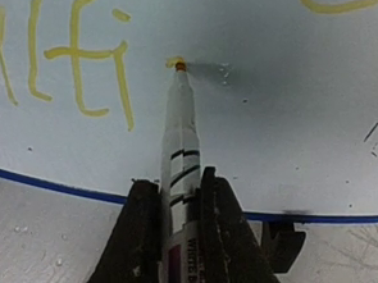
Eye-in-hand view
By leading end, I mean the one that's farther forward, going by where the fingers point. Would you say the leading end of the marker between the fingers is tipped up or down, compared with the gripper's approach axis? down
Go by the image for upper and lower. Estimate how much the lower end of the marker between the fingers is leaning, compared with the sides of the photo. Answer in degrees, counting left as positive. 1
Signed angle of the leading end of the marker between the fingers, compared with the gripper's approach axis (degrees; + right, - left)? 1
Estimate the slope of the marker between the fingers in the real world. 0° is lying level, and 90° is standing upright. 43 deg
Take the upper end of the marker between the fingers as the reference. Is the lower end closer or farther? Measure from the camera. closer
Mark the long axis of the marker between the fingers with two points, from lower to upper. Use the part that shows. (179, 282) and (182, 60)
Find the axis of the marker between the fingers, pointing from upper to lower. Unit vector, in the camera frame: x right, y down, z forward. [0.01, 0.60, -0.80]
